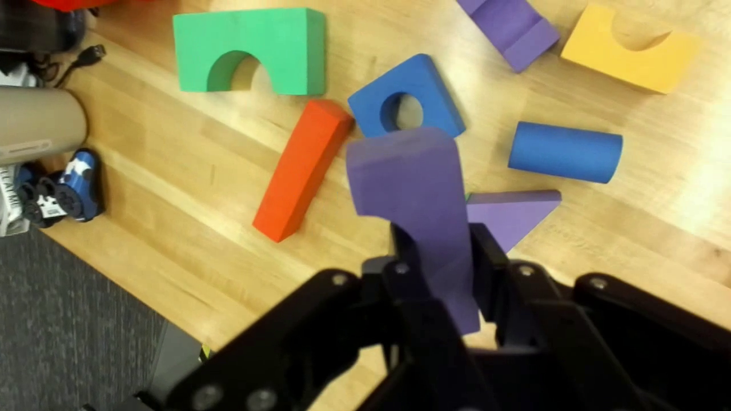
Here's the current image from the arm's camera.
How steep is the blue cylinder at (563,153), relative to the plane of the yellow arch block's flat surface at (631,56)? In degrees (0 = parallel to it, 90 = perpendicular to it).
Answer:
3°
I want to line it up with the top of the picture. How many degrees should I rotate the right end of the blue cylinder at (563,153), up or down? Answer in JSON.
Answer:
{"turn": "up", "degrees": 9}
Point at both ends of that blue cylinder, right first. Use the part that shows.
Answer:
(618,162) and (512,145)
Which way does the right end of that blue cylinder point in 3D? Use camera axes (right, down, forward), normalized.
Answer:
[0.93, 0.21, -0.30]
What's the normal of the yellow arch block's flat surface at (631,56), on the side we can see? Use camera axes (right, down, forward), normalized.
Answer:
[-0.29, 0.19, -0.94]
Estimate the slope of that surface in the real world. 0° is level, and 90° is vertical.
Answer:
7°
